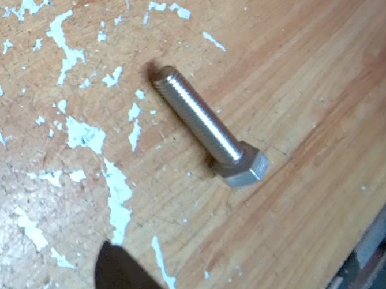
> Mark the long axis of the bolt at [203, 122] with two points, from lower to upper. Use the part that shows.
[253, 183] and [159, 69]
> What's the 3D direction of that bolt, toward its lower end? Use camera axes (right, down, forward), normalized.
(0.51, 0.69, 0.51)
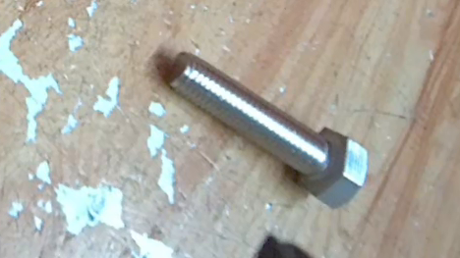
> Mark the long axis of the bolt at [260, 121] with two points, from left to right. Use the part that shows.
[172, 62] and [361, 189]
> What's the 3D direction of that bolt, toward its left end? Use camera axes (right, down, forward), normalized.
(-0.76, -0.48, -0.44)
